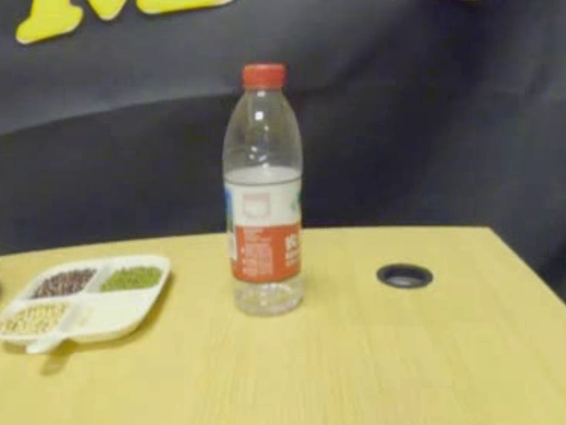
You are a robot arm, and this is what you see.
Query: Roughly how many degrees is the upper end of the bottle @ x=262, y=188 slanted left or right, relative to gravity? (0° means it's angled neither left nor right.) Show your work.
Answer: Ends: upper x=262, y=64; lower x=270, y=314
Axis, lower to upper (right, down, forward): [-0.04, -0.97, -0.22]
Up: [-0.06, -0.95, -0.30]
Result: Right by 1°.
